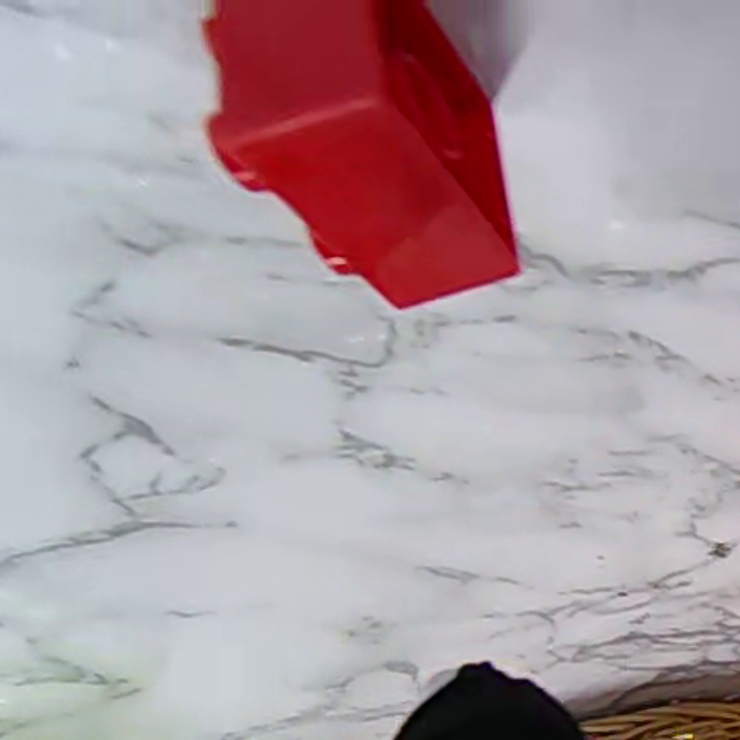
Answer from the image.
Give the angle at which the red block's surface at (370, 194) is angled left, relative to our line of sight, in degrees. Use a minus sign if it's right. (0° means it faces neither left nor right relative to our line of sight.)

-1

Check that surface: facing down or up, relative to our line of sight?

Down.

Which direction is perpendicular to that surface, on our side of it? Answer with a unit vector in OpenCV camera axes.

(0.03, 0.81, -0.58)

